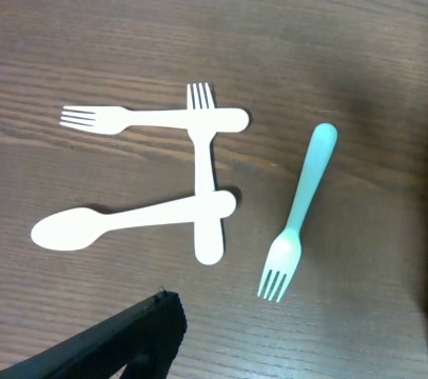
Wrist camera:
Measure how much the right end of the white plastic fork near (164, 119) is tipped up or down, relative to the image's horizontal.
0°
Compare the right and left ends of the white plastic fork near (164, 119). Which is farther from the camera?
Left
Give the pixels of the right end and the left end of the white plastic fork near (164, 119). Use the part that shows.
(249, 119) and (59, 119)
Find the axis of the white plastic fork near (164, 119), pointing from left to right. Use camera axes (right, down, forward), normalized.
x=0.95, y=0.00, z=-0.33
